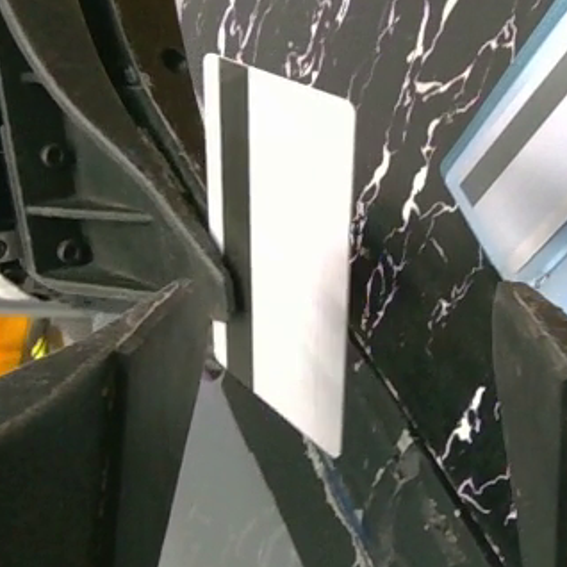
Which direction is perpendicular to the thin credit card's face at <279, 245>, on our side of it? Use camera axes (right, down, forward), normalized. (-0.80, 0.29, -0.53)
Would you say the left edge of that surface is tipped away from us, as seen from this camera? Yes.
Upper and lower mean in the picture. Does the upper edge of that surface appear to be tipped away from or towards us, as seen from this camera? Towards us.
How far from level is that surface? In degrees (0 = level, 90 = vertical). 21 deg.
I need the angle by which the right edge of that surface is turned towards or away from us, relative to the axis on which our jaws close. Towards us by 47 deg.
